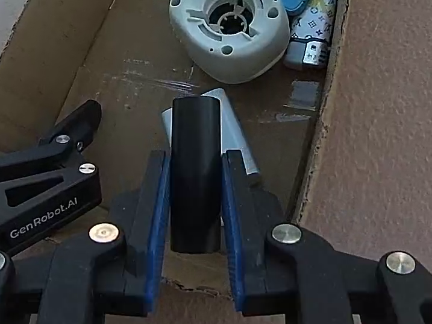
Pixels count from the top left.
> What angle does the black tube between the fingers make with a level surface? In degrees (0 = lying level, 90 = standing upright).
11°.
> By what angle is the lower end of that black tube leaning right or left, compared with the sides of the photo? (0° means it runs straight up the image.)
0°.
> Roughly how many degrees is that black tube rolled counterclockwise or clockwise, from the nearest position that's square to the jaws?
0°.
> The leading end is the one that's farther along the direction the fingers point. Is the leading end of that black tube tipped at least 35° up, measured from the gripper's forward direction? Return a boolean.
True
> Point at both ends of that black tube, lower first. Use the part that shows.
<194, 253> and <195, 96>
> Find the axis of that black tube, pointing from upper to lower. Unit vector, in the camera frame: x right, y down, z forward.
[0.00, 1.00, -0.02]
